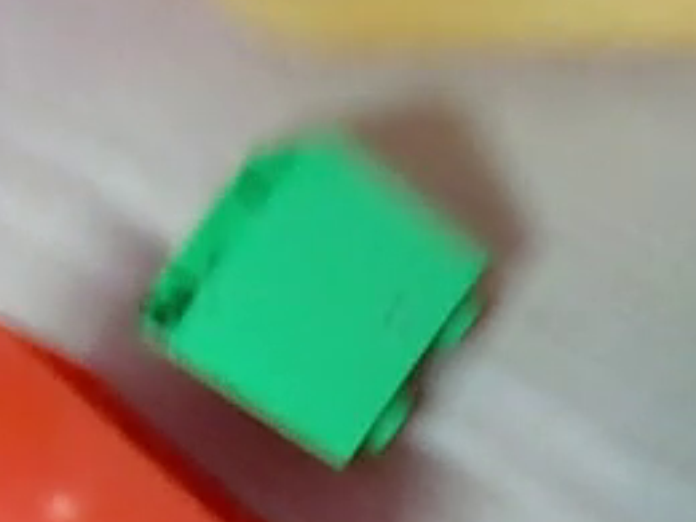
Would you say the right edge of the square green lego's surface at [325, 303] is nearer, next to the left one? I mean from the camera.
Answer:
No.
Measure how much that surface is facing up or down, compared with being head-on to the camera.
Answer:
5 degrees down.
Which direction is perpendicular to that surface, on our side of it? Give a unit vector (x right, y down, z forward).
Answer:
[0.35, 0.04, -0.94]
